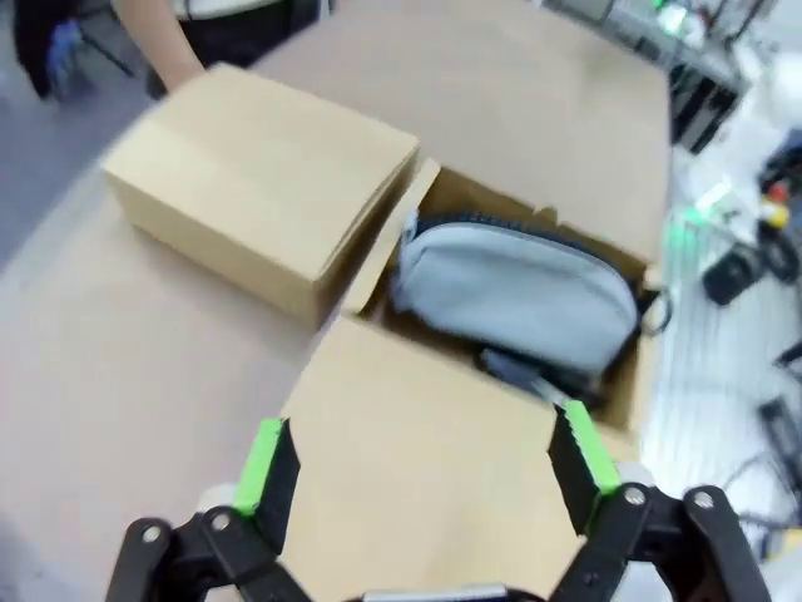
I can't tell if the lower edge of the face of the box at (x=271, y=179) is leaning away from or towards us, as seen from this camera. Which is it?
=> Towards.
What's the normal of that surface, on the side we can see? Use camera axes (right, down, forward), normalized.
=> x=0.15, y=-0.47, z=-0.87
